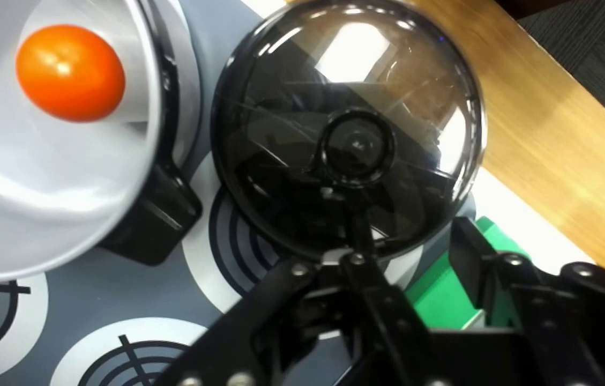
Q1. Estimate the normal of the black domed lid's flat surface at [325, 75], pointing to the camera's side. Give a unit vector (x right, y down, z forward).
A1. (0.00, 0.24, -0.97)

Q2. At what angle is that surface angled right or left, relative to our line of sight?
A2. 3° right

